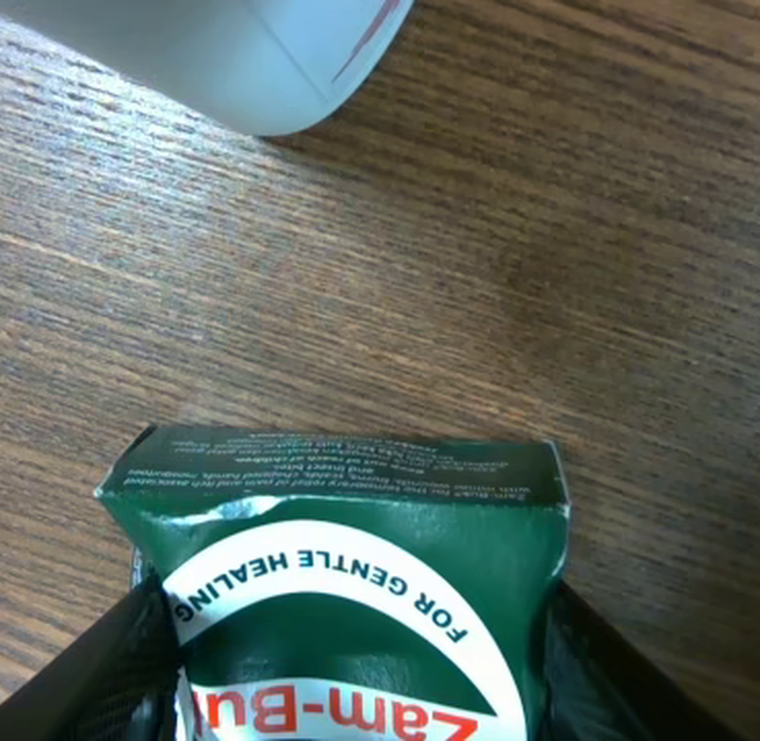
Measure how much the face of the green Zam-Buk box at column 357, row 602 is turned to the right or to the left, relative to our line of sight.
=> 7° to the left
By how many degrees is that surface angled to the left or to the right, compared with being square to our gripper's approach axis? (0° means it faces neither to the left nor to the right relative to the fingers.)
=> 6° to the left
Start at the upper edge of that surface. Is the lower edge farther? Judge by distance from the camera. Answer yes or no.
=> yes
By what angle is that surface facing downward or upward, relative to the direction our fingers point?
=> 18° upward
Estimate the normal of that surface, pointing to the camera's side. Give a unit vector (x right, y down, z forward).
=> (-0.07, 0.14, -0.99)
